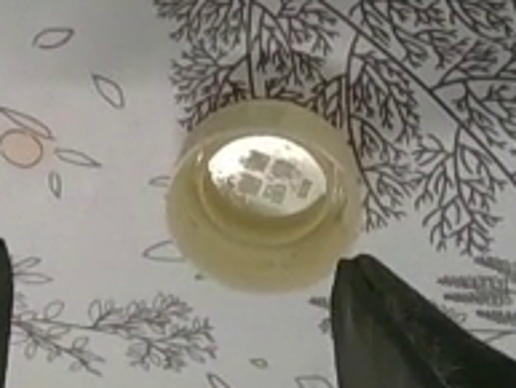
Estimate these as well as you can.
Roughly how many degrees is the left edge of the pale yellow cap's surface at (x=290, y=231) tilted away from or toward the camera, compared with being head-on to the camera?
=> Away from the camera by 2 degrees.
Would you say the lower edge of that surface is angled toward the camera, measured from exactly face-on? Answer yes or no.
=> No.
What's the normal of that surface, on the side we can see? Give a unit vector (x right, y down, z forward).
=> [-0.05, 0.55, -0.84]
